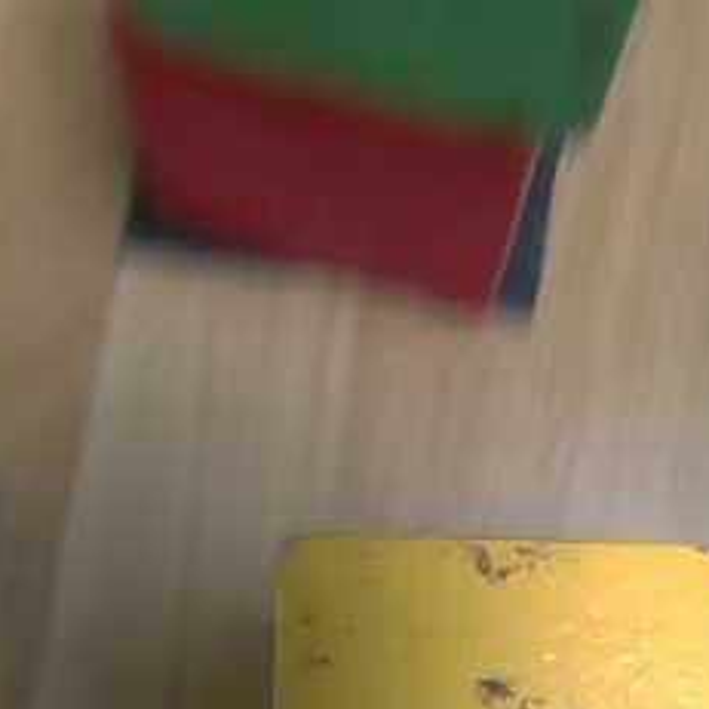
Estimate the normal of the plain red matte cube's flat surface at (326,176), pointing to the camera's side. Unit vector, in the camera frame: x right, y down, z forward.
(-0.30, 0.87, -0.39)
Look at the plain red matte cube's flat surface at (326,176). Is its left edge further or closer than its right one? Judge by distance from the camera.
Further.
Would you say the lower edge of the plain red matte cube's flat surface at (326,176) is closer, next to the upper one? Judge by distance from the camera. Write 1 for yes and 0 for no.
0
